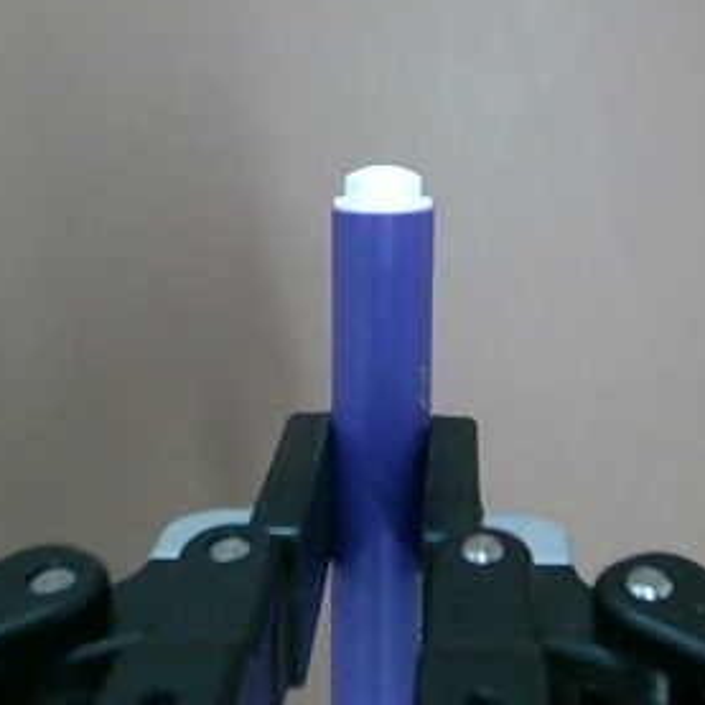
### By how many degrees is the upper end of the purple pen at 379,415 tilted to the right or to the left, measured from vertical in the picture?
To the right by 1 degree.

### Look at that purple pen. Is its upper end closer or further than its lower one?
Closer.

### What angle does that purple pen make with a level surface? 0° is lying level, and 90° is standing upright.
6 degrees.

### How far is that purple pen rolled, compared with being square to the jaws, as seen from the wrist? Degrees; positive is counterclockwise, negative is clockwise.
-3

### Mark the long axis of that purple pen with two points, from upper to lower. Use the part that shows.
385,166 and 372,703

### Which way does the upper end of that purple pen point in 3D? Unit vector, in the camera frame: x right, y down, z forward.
x=0.01, y=-0.96, z=-0.29

